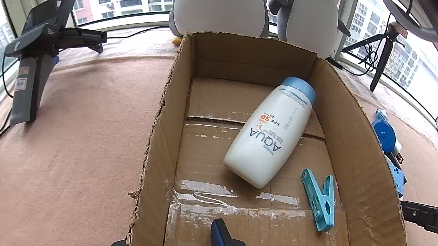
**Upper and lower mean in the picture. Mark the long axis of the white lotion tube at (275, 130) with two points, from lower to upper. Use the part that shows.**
(241, 179) and (305, 81)

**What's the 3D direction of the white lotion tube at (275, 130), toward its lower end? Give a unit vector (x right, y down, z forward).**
x=-0.58, y=0.61, z=-0.54

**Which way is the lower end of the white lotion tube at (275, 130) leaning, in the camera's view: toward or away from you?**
Toward me

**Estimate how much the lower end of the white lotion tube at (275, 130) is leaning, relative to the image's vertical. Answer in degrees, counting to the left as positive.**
33

